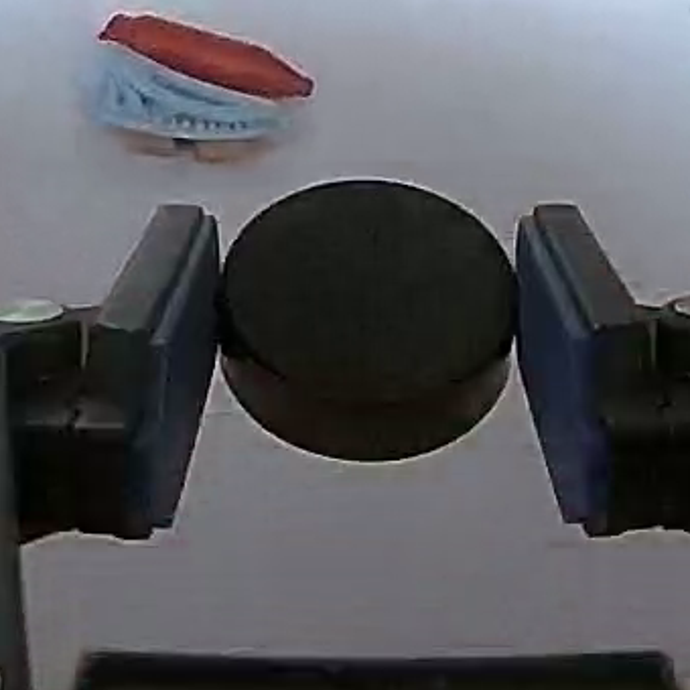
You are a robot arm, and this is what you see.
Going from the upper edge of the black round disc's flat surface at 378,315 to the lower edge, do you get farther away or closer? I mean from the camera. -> closer
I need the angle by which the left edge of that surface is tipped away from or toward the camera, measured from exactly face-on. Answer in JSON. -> {"direction": "toward", "degrees": 1}
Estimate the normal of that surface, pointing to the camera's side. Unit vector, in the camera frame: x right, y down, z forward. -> x=-0.01, y=-0.54, z=-0.84
